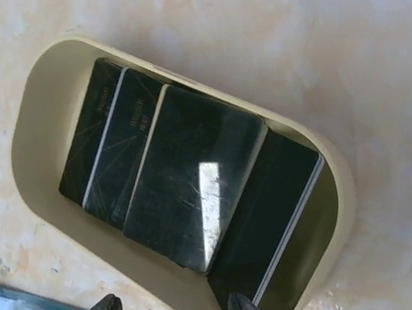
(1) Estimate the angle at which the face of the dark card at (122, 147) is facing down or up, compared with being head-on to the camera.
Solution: Up by 3°.
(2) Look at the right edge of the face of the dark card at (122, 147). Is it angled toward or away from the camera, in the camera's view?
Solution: Toward the camera.
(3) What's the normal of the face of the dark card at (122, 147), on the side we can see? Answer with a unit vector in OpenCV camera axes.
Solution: x=-0.40, y=-0.03, z=-0.91
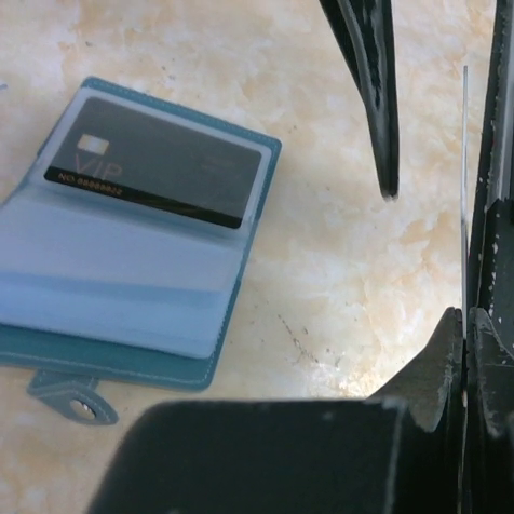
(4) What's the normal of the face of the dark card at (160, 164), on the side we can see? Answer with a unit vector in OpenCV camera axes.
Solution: x=0.13, y=-0.42, z=-0.90
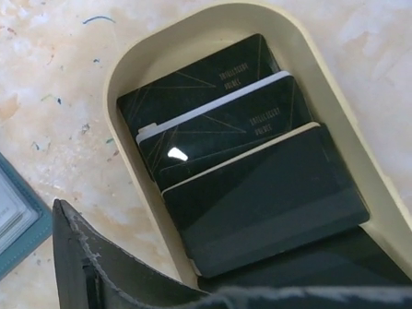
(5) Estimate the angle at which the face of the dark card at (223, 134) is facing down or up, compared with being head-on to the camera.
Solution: Up by 3°.
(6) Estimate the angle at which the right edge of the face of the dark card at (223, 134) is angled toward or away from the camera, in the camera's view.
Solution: Away from the camera by 8°.
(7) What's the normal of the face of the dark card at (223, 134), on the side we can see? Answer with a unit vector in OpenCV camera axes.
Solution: x=0.11, y=0.00, z=-0.99
